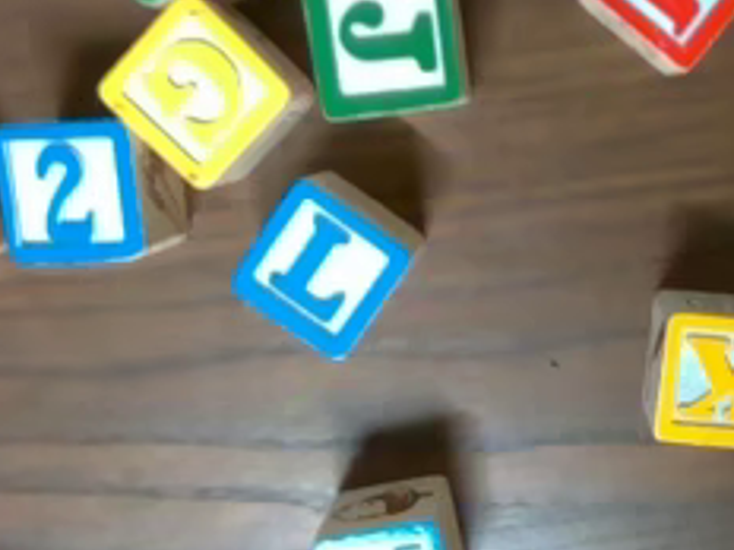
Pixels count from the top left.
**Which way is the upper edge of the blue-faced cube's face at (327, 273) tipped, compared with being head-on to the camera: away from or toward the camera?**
toward the camera

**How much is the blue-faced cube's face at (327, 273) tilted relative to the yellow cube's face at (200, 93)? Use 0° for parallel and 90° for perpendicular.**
1°

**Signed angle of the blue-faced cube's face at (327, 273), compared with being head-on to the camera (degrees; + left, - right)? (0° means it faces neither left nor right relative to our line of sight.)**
10

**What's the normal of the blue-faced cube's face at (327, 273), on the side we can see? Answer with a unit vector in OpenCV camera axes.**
x=-0.14, y=0.16, z=-0.98

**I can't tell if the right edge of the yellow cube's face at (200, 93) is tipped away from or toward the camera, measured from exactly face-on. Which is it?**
toward the camera

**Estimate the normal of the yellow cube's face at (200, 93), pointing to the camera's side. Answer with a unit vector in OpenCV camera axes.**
x=-0.16, y=0.16, z=-0.97

